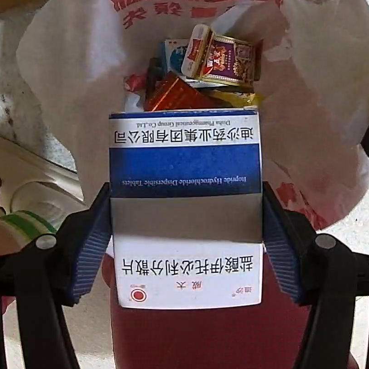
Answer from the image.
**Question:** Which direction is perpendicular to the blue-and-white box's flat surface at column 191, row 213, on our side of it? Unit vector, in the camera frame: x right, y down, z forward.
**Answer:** x=0.02, y=0.10, z=-0.99

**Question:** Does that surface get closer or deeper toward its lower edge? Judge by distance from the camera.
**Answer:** Deeper

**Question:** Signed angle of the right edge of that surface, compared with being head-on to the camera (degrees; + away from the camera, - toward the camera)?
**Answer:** 3

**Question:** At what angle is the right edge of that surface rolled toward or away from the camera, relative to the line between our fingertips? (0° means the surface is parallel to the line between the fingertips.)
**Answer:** Away by 1 deg

